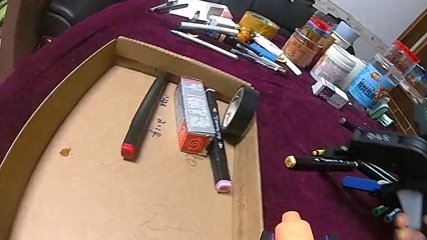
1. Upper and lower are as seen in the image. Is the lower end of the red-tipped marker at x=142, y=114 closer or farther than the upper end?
Closer.
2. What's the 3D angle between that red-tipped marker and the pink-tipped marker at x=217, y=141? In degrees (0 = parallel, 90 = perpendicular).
12°.
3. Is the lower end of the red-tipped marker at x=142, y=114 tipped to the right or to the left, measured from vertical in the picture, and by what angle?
25° left.
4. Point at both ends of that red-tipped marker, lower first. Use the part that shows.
x=124, y=159 and x=165, y=72
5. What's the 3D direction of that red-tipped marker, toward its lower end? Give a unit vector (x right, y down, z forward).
[-0.07, 0.61, -0.79]
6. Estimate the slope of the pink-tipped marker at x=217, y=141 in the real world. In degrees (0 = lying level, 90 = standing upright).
5°.
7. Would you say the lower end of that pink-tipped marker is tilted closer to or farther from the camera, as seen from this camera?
Closer.
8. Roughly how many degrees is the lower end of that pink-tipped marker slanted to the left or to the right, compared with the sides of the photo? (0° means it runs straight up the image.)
6° right.
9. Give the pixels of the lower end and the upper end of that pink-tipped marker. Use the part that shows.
x=224, y=193 and x=212, y=88
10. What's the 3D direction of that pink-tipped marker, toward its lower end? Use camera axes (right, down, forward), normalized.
[0.07, 0.73, -0.68]
